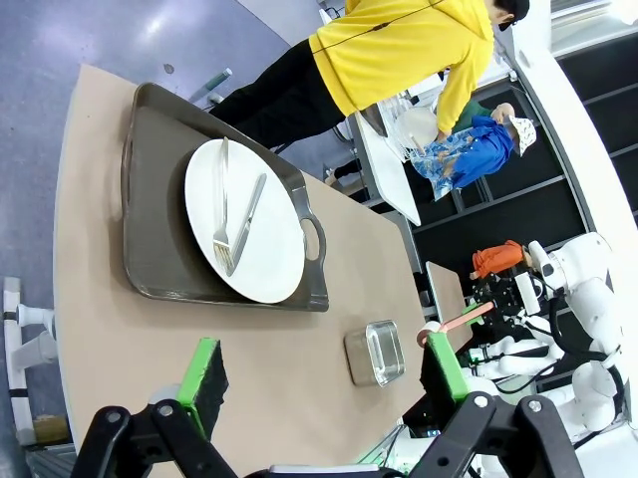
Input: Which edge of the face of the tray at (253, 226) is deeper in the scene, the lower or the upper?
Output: The upper edge.
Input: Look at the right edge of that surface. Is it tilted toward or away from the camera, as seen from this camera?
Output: Away from the camera.
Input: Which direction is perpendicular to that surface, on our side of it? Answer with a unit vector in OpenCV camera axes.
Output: [0.79, -0.33, -0.51]
